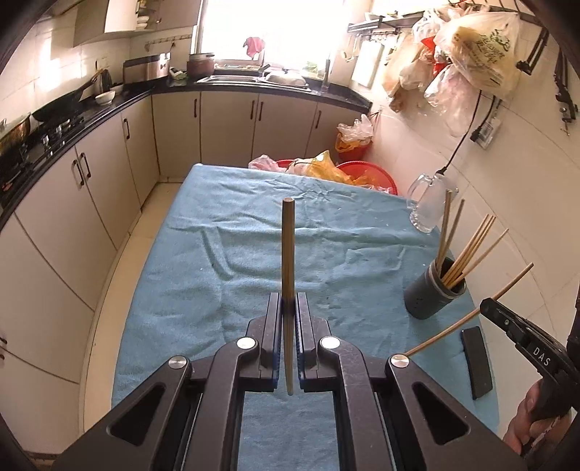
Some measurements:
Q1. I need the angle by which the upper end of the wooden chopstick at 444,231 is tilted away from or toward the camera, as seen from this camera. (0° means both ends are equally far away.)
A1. Toward the camera by 26 degrees.

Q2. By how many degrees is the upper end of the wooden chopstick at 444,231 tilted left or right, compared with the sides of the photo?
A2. Right by 8 degrees.

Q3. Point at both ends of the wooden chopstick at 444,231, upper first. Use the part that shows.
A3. 448,190 and 436,272

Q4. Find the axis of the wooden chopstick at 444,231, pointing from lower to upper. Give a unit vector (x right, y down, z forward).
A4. [-0.17, -0.89, -0.43]

